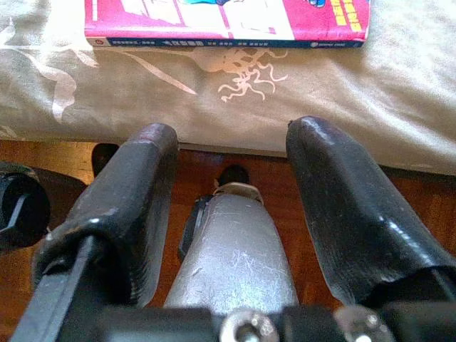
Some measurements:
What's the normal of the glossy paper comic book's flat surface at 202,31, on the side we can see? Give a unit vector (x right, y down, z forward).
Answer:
x=-0.05, y=0.08, z=-1.00
